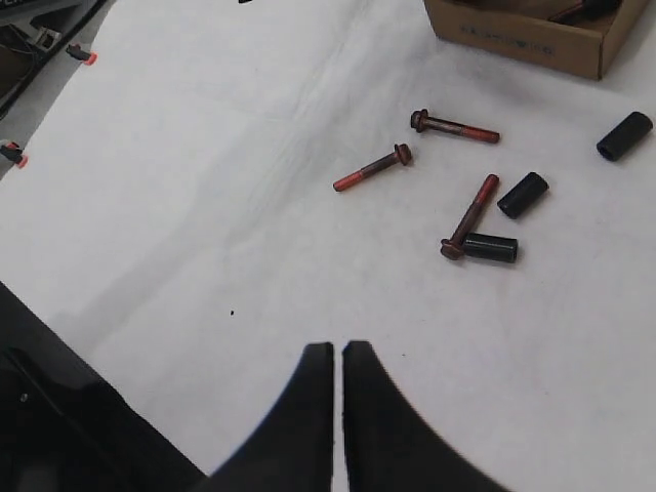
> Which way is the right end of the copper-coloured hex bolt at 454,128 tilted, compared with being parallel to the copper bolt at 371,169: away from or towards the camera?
towards
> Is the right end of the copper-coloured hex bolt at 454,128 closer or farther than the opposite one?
closer
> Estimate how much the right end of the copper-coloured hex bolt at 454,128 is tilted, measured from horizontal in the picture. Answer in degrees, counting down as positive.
13
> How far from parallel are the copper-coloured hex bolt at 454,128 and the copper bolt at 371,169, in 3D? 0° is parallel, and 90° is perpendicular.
43°
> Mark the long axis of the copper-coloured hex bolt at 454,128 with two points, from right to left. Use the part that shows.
499,139 and 411,118
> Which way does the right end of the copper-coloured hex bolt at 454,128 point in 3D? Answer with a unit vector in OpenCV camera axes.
(0.82, 0.33, -0.47)
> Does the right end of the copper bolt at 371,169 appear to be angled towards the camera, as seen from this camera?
yes
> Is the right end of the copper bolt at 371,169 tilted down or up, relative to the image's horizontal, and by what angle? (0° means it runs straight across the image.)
up by 28°
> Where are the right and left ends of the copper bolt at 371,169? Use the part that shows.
409,149 and 334,189
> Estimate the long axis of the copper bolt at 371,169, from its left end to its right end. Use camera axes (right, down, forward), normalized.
(0.84, -0.40, -0.37)
